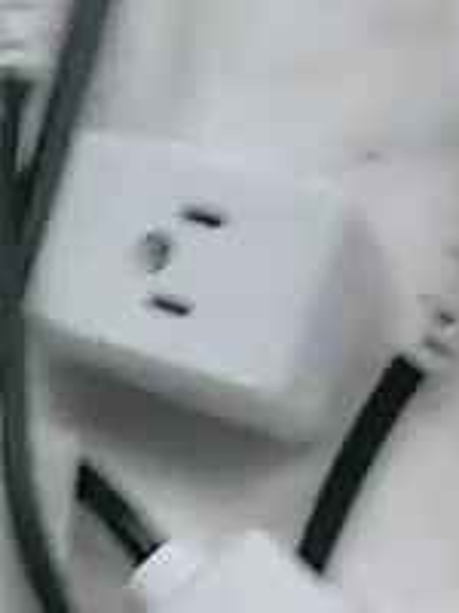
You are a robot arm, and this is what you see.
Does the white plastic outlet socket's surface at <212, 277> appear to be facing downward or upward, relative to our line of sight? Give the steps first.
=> Normal (right, down, forward): (-0.34, -0.27, -0.90)
Result: up
